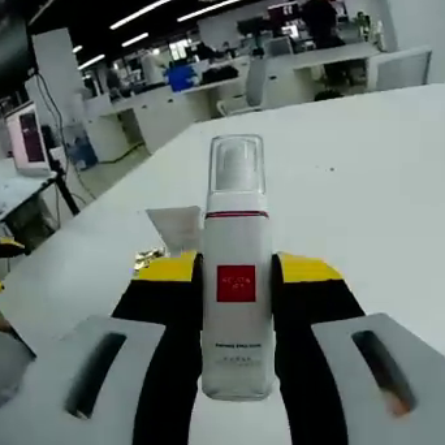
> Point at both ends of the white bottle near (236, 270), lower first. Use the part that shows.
(236, 400) and (237, 135)
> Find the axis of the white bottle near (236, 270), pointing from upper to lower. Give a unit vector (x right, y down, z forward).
x=-0.03, y=0.96, z=-0.27
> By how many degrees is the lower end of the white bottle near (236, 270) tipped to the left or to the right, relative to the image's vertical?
0°.
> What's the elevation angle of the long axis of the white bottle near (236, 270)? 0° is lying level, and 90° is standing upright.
36°.
